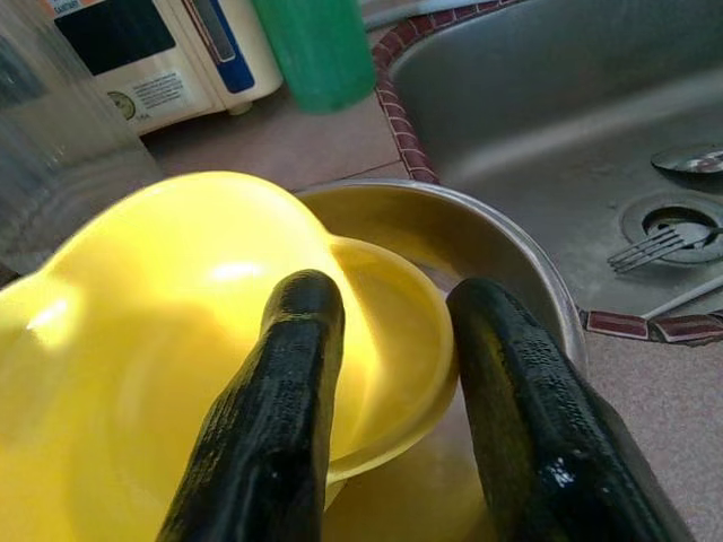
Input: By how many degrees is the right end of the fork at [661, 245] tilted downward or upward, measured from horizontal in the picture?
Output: Up by 23 degrees.
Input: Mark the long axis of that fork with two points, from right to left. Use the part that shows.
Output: [717, 221] and [610, 267]
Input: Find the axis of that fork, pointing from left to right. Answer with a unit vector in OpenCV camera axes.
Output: [0.92, -0.39, 0.02]
